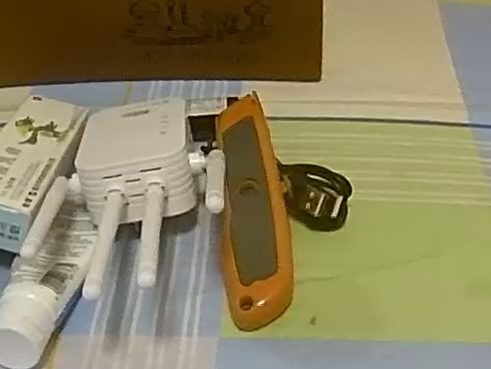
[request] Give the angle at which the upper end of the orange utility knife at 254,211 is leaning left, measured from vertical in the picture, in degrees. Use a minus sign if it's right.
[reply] 7
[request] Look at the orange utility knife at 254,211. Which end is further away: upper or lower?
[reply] The upper end.
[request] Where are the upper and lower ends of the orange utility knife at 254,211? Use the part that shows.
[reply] 238,95 and 267,328
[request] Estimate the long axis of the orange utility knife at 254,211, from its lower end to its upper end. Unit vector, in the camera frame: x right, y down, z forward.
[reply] (-0.08, -0.74, 0.67)
